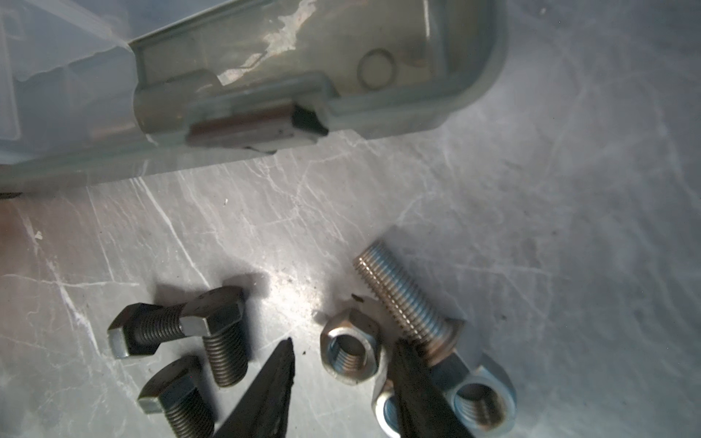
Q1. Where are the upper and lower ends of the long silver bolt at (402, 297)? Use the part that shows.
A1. (365, 249) and (446, 355)

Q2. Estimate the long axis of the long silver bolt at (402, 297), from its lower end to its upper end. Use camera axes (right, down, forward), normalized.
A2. (-0.62, -0.76, 0.18)

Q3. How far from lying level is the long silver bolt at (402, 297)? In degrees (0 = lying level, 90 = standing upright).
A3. 8 deg.

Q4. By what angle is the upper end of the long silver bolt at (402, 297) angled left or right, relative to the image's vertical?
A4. 37 deg left.

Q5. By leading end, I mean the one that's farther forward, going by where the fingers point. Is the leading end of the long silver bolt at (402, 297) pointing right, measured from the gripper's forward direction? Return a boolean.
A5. False

